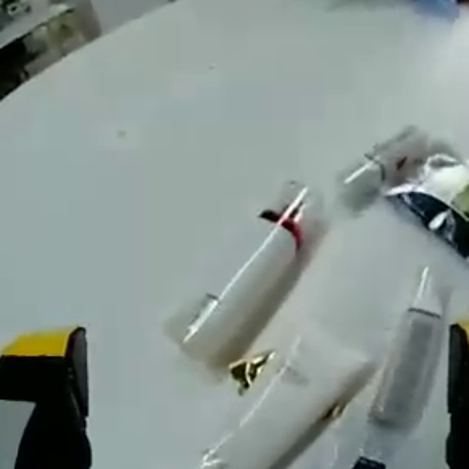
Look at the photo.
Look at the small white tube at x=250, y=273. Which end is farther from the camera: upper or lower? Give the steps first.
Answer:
Ends: lower x=189, y=355; upper x=308, y=189
Axis, upper to lower (right, down, forward): x=-0.57, y=0.74, z=-0.35
Result: the upper end
